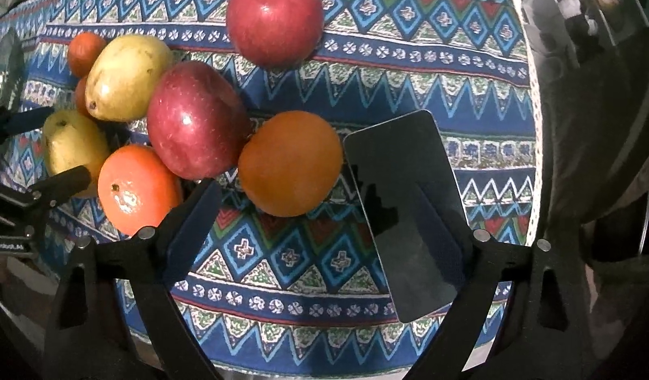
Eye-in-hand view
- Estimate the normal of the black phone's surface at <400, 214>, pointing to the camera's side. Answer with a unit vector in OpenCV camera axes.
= [0.00, 0.02, -1.00]
